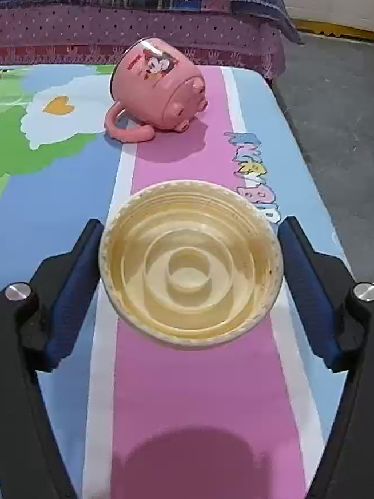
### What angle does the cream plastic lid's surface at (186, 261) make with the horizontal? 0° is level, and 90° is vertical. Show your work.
Normal (right, down, forward): [0.19, -0.01, -0.98]
Up: [0.05, -0.58, -0.81]
Result: 35°

